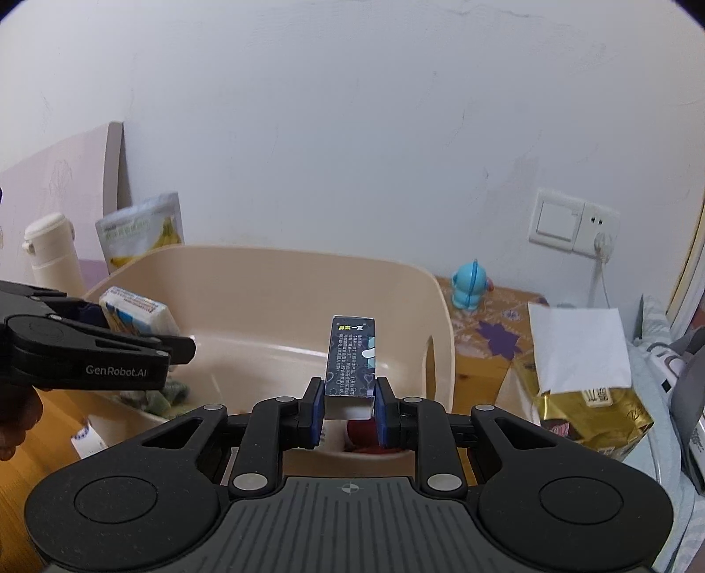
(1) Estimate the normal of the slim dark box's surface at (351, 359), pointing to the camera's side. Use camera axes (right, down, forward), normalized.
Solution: x=0.02, y=-0.77, z=-0.64
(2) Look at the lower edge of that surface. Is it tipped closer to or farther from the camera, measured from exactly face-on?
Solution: Closer
